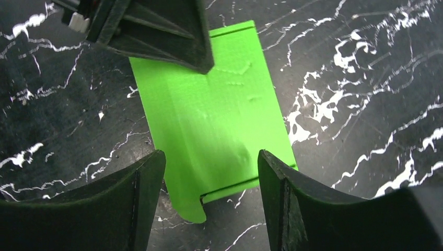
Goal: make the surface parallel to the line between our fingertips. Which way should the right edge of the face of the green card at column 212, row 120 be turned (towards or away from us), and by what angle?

Turn it 3 deg towards us

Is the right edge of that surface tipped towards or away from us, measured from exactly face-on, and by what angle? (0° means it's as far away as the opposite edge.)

2 deg away from us

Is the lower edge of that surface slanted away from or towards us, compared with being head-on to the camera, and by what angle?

4 deg towards us

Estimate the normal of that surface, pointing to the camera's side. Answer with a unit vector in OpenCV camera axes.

[0.07, -0.05, -1.00]

